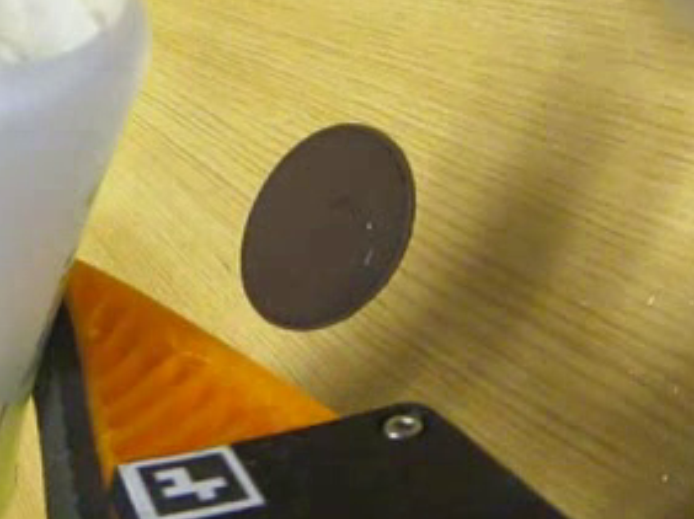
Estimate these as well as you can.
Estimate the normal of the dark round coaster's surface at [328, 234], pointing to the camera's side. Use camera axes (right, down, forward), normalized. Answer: (-0.65, -0.15, -0.75)
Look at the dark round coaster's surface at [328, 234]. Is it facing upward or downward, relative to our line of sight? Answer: Upward
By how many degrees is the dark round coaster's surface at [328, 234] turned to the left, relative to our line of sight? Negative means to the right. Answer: 43
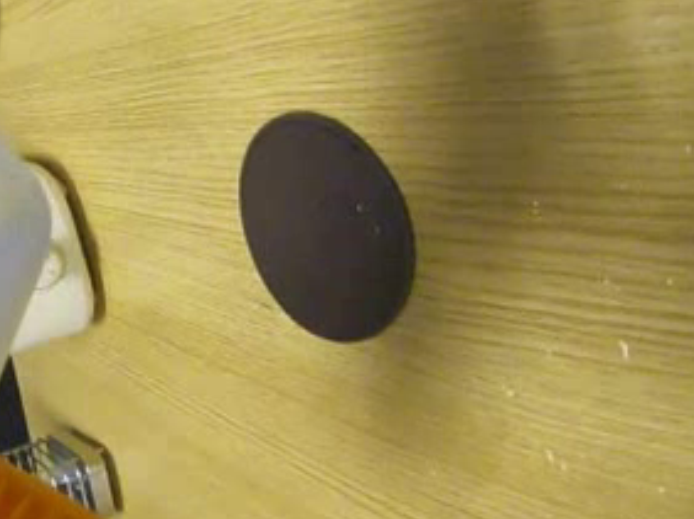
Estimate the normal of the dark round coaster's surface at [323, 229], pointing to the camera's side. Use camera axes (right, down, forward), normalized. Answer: (-0.69, 0.32, -0.65)
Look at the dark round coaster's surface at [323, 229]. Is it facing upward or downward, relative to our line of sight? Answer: Downward
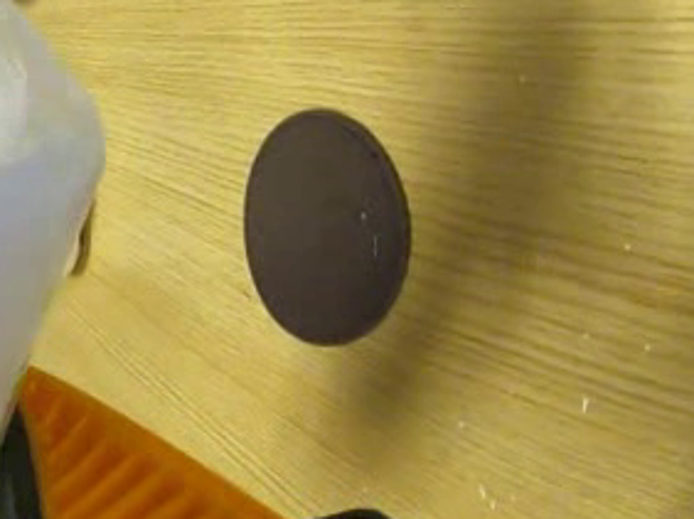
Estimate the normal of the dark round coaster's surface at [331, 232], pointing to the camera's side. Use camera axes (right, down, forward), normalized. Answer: (-0.73, 0.15, -0.67)
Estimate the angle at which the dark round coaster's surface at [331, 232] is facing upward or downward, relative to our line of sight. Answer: Downward by 11°
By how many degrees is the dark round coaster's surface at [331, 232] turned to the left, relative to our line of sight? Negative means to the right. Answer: 48
